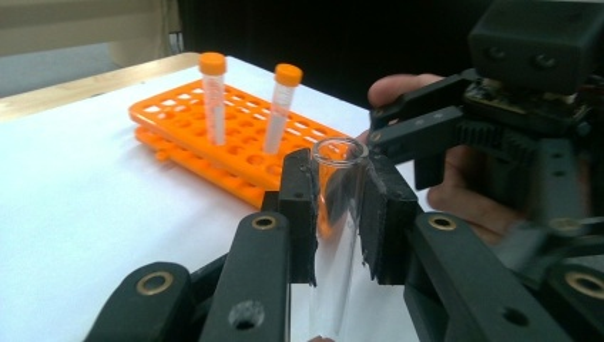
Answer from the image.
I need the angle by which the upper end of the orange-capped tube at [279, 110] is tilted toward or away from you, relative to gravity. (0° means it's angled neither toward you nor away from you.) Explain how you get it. Ends: upper [290, 64]; lower [269, 153]
Axis, lower to upper (right, down, forward): [0.25, -0.76, -0.60]
Up: [0.16, -0.77, -0.62]
Result: 0°
